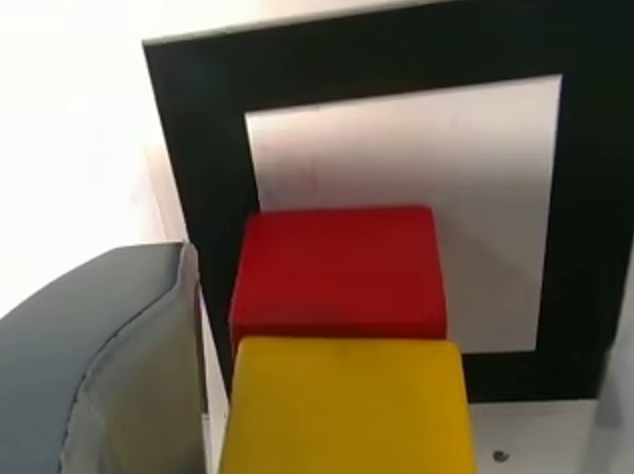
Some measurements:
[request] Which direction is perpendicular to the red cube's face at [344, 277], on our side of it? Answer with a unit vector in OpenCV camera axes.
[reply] (-0.05, -0.82, -0.56)
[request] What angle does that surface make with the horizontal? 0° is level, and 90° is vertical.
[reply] 89°
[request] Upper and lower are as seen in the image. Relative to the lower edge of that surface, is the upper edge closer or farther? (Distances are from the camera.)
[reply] Farther
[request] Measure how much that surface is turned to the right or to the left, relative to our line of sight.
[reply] 2° left
